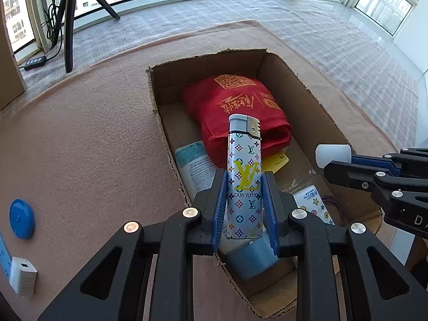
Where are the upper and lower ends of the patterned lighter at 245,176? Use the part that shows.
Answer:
245,114 and 245,238
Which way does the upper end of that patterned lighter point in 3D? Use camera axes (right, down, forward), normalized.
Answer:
x=0.06, y=-0.96, z=0.27
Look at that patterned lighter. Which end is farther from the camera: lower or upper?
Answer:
Upper.
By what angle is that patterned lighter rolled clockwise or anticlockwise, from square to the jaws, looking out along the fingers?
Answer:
0 degrees.
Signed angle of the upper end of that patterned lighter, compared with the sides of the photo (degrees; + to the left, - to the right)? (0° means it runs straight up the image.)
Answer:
0
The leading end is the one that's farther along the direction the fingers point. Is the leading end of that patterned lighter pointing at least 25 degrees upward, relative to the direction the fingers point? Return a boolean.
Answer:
True
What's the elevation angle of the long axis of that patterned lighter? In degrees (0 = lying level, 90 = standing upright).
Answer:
9 degrees.
